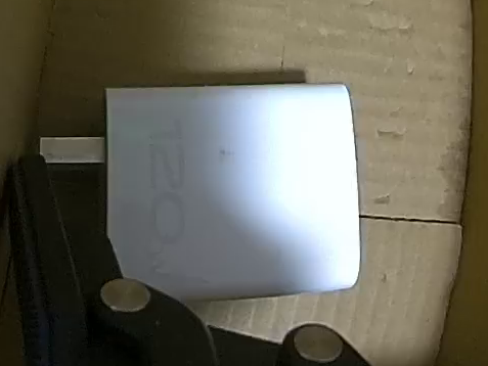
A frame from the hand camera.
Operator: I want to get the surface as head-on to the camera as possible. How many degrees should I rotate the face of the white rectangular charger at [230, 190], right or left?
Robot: Turn it left by 13 deg.
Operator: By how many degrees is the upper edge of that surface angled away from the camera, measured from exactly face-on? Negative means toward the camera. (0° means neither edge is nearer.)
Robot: 3
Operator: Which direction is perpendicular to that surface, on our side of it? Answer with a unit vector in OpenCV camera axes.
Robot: x=0.25, y=-0.06, z=-0.97
